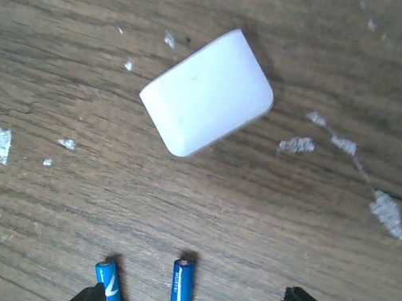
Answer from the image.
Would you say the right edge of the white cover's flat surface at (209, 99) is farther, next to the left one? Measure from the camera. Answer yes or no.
no
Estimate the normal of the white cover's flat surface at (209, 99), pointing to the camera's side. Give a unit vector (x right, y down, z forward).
x=-0.17, y=0.08, z=-0.98
